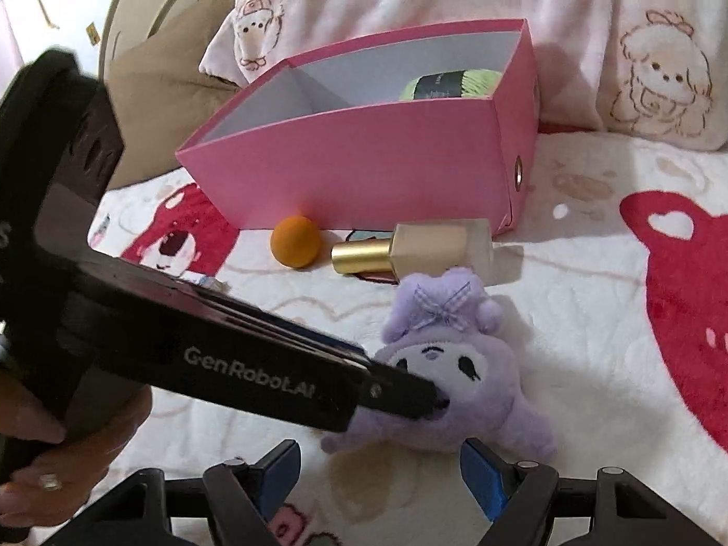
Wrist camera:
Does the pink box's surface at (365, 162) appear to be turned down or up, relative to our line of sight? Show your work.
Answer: Normal (right, down, forward): [-0.38, 0.77, -0.51]
Result: down
